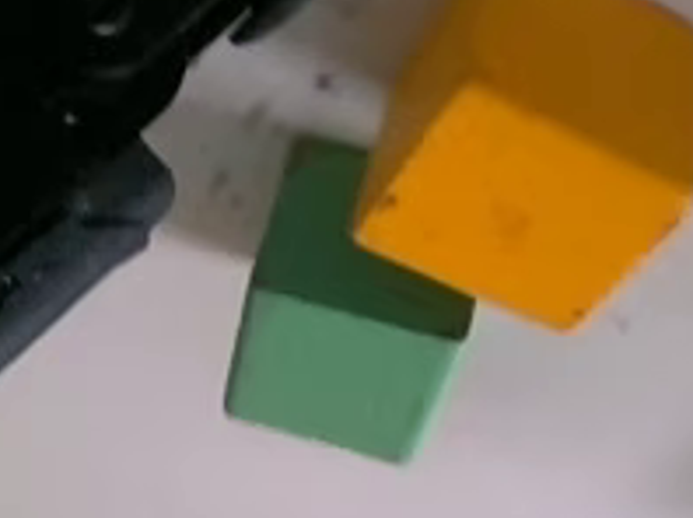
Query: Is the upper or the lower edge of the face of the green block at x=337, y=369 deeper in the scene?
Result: Lower
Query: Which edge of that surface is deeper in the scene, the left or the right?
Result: Left
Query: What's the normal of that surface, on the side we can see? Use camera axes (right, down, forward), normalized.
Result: x=-0.18, y=0.68, z=-0.71
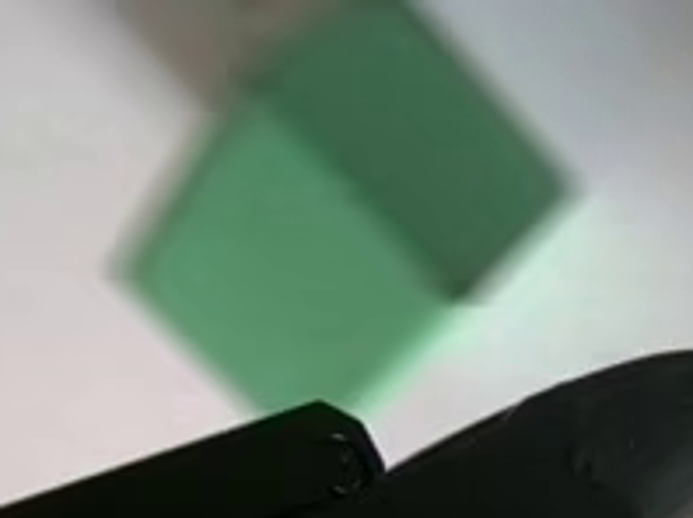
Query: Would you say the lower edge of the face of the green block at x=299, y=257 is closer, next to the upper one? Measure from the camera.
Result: No
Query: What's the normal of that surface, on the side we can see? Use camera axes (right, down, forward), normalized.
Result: x=-0.45, y=0.40, z=-0.80
